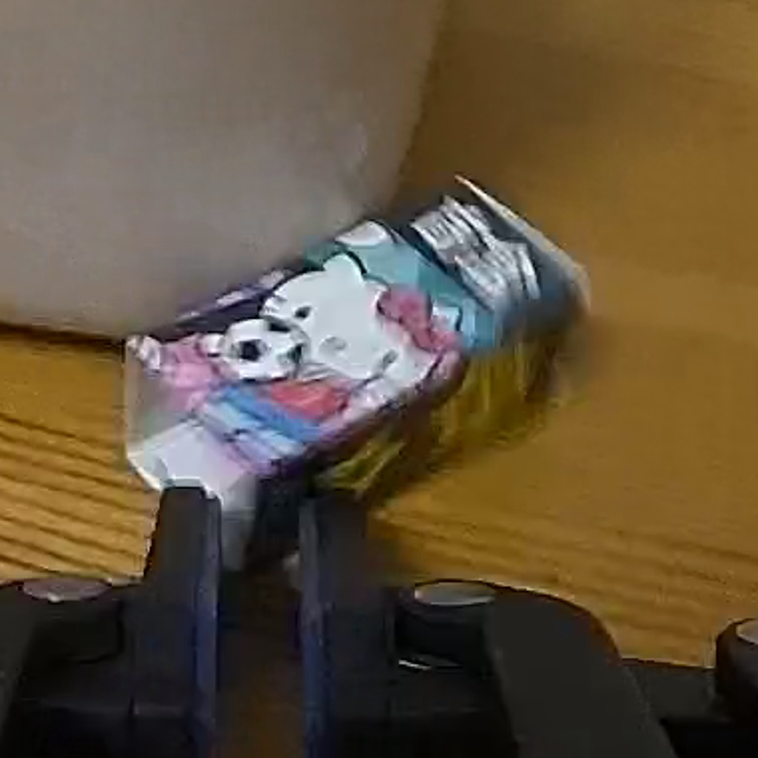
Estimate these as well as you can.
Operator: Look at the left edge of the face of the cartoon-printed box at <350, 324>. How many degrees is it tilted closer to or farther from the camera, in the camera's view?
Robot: closer to the camera by 8°
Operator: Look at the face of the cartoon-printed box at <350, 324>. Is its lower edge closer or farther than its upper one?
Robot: closer
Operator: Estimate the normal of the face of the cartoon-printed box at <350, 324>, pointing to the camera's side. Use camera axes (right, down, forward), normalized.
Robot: [0.12, -0.60, -0.79]
